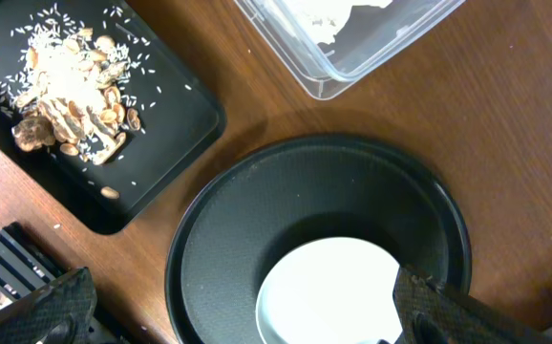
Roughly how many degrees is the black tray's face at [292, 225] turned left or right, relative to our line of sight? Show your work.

Normal (right, down, forward): x=0.13, y=0.21, z=-0.97
Result: 11 degrees right

